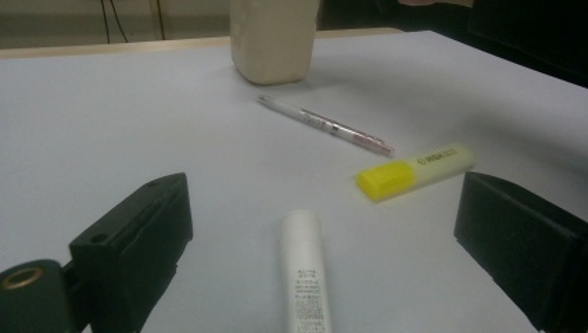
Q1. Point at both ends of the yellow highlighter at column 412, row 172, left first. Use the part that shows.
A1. column 359, row 189 and column 473, row 153

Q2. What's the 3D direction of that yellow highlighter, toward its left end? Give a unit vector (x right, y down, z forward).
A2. (-0.88, 0.22, -0.42)

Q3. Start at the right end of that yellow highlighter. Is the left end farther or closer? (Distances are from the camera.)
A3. Closer

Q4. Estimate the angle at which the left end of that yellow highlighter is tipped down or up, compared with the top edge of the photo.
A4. Down by 18 deg

